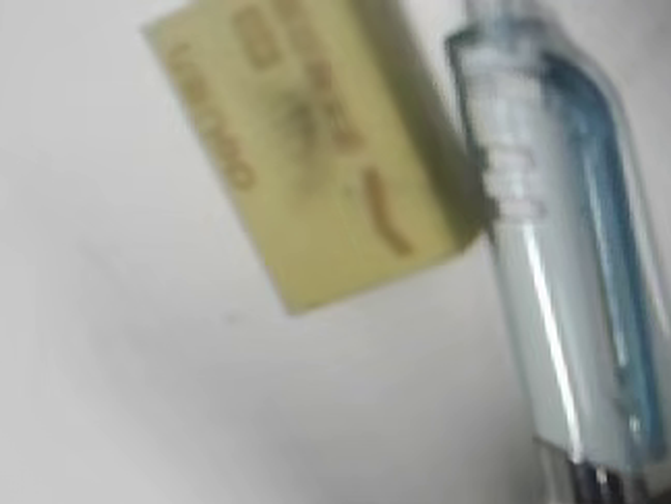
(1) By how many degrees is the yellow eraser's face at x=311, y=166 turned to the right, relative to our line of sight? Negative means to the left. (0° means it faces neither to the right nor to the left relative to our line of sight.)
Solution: -21
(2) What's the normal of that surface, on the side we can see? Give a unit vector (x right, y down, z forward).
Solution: [-0.34, 0.27, -0.90]
